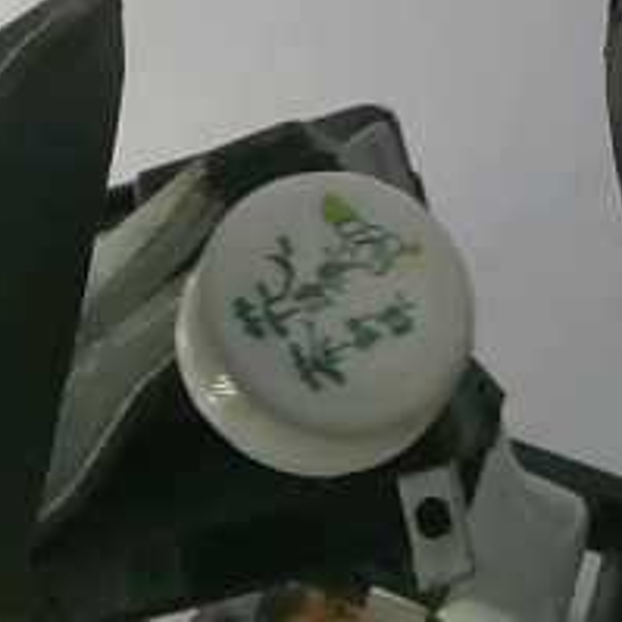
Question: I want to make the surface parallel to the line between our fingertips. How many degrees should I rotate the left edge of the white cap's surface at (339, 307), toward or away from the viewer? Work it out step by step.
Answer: Normal (right, down, forward): [0.13, -0.40, -0.91]
Line between the fingertips: [1.00, 0.02, -0.05]
Result: Turn it 9° away from the viewer

